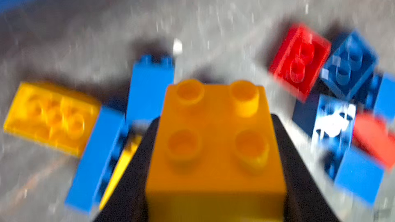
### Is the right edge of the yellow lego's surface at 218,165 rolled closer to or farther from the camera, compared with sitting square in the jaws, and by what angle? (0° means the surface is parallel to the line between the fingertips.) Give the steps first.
Normal (right, down, forward): x=-0.02, y=-0.61, z=-0.79
Line between the fingertips: x=1.00, y=0.00, z=-0.04
Result: 1 deg farther

